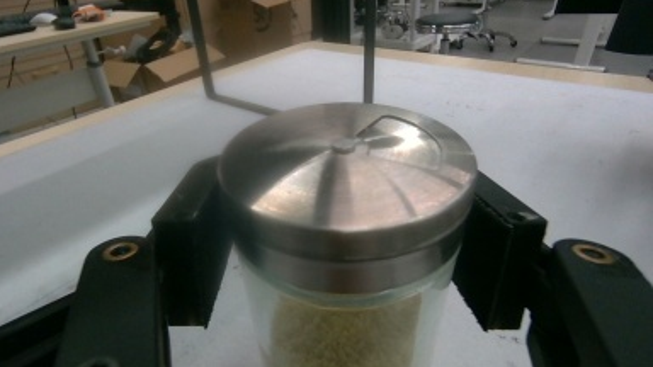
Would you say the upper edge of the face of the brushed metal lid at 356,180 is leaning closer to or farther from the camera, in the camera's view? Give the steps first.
Normal (right, down, forward): (-0.02, -0.78, -0.62)
Result: Farther.
